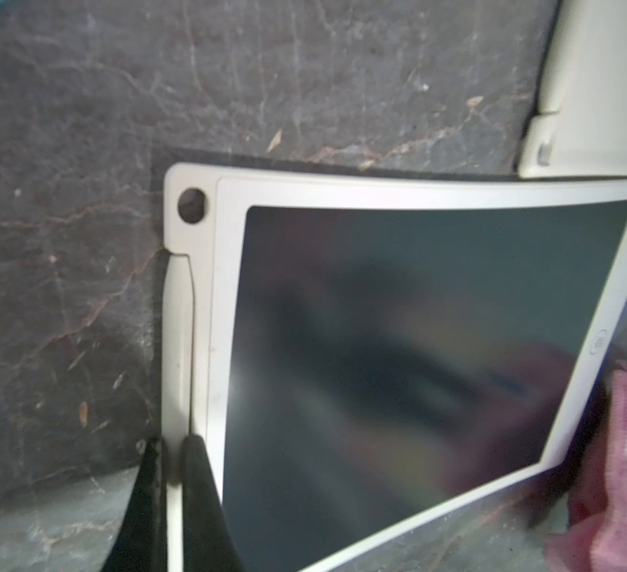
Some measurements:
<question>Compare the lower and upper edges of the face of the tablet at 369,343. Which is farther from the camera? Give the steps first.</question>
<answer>Normal (right, down, forward): [0.64, 0.29, -0.71]
Result: lower</answer>
